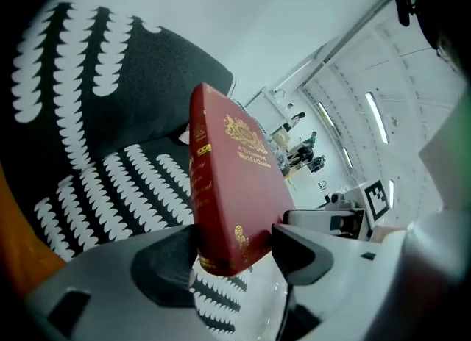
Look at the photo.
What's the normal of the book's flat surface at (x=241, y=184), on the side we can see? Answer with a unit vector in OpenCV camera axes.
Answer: x=0.70, y=-0.39, z=-0.60
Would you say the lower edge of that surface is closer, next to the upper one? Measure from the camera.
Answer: Yep.
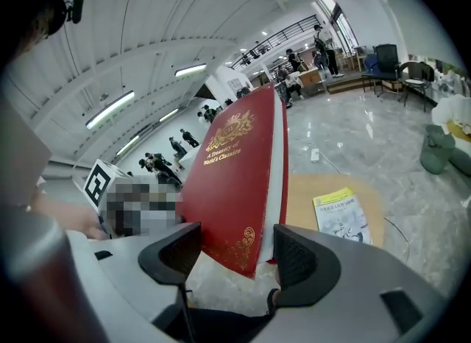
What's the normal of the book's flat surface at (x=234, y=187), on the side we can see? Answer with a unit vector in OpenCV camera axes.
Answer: x=-0.60, y=-0.43, z=-0.68
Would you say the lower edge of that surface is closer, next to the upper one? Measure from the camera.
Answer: Yep.
